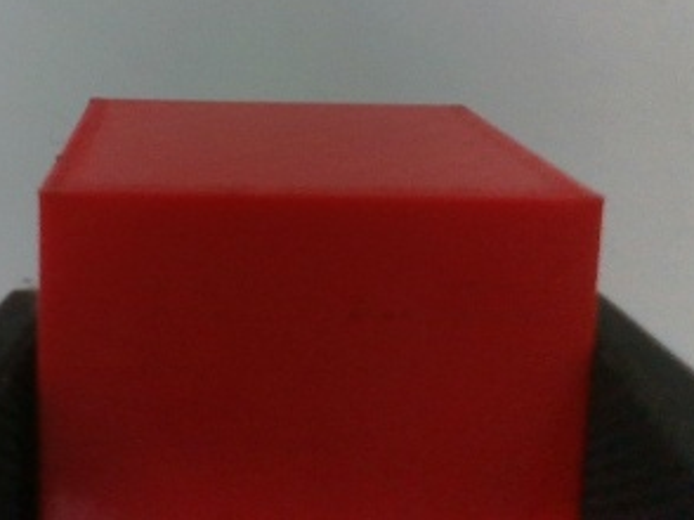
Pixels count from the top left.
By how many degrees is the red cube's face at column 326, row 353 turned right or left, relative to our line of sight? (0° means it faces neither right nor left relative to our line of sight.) Right by 9°.
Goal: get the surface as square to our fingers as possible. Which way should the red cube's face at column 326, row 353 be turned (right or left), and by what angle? Turn it left by 4°.
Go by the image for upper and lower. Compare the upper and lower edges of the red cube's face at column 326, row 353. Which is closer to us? Upper.
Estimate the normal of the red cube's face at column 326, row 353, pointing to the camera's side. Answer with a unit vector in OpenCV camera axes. (0.16, 0.26, -0.95)
